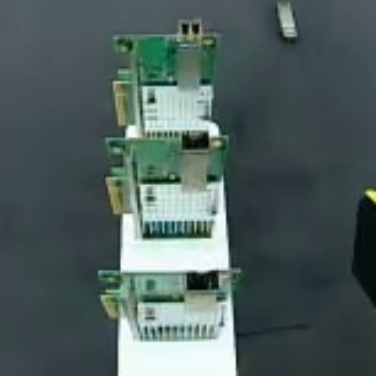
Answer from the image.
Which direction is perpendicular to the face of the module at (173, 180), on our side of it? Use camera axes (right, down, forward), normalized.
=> (-0.03, 0.86, -0.52)
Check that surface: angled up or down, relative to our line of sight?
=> Down.
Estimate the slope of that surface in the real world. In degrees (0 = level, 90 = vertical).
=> 86°.
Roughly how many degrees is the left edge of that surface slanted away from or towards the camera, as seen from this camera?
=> Away by 6°.
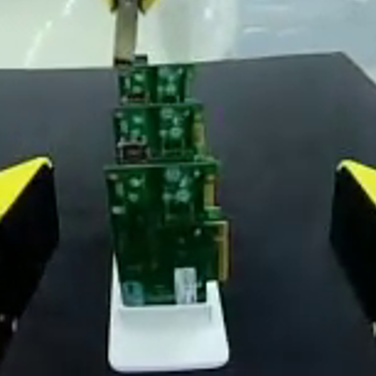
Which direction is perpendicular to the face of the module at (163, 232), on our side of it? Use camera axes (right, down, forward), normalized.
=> (0.10, 0.56, -0.82)
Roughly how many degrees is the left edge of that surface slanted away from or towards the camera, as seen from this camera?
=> Towards by 4°.
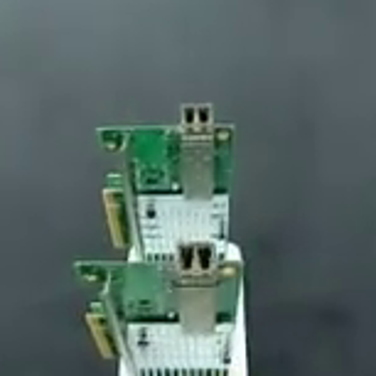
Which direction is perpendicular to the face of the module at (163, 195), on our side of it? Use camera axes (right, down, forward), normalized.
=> (-0.04, 0.74, -0.67)
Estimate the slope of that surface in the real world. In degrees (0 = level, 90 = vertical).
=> 89°.
